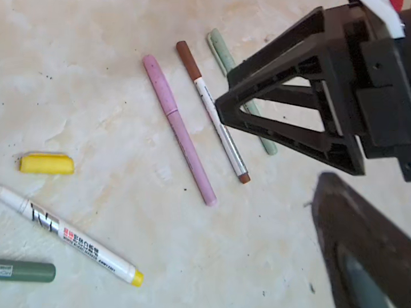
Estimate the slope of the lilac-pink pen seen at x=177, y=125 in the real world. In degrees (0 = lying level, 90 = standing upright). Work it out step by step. Ends: lower x=212, y=205; upper x=147, y=55
Axis, upper to lower (right, down, forward): x=0.43, y=0.90, z=0.03
Up: x=0.54, y=-0.28, z=-0.79
Result: 3°
